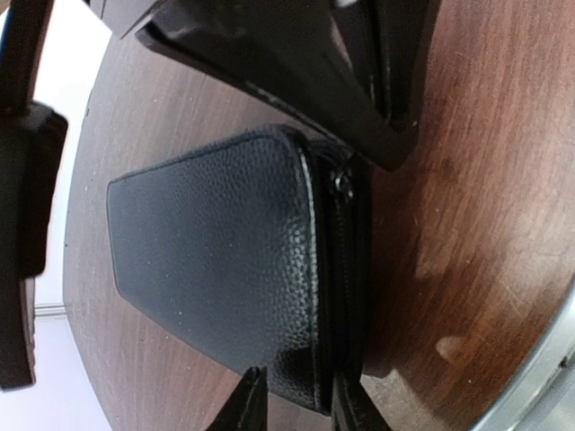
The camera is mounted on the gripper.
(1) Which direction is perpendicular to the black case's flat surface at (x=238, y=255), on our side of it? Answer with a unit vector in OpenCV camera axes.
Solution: [-0.67, 0.09, -0.74]
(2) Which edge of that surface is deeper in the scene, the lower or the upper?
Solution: The lower edge.
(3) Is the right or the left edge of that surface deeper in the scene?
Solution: The left edge.
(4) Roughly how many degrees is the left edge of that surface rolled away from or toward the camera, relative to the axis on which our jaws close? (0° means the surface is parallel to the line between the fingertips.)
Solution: Away from the camera by 40°.
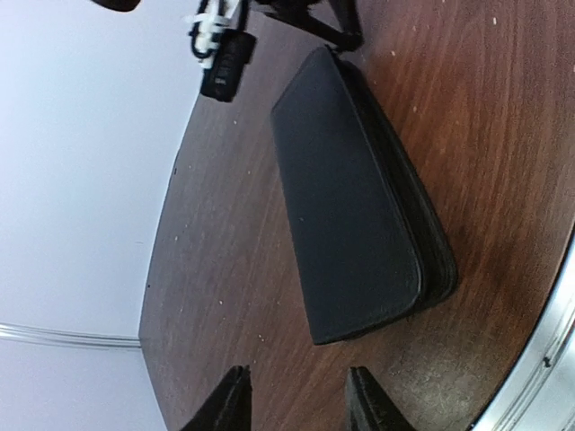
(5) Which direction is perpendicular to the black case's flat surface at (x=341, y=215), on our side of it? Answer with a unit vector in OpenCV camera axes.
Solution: [-0.84, -0.15, -0.52]
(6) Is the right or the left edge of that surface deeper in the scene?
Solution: The left edge.
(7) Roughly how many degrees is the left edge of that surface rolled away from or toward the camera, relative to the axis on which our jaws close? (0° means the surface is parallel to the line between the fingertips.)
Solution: Away from the camera by 55°.
